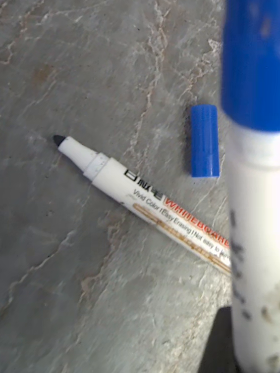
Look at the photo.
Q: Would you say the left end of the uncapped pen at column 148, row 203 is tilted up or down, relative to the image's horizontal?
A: up
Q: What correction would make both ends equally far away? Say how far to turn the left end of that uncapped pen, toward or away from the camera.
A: turn it 6 deg away from the camera
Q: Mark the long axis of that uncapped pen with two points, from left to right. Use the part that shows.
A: column 54, row 135 and column 233, row 265
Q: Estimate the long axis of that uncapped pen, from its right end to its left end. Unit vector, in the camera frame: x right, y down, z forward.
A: [-0.81, -0.59, -0.05]
